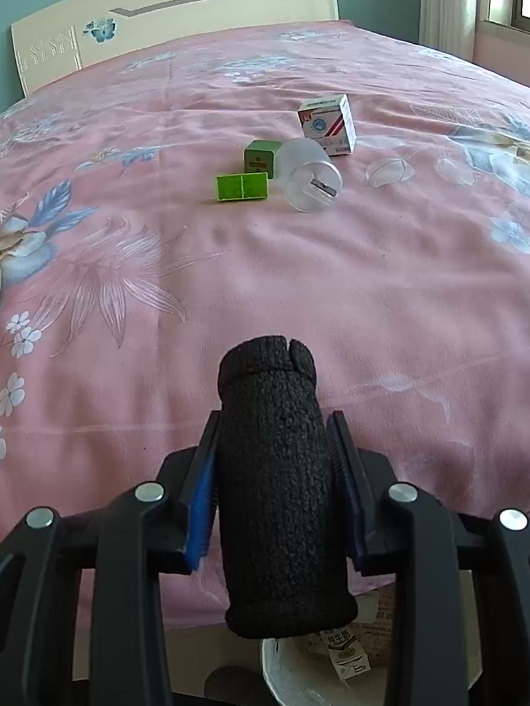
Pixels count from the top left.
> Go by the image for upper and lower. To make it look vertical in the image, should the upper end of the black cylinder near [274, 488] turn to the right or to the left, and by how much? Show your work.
Ends: upper [262, 337]; lower [288, 636]
Result: Turn it 5 deg right.
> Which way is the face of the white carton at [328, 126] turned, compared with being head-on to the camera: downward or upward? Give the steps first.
Normal (right, down, forward): (-0.28, 0.80, -0.53)
Result: Down.
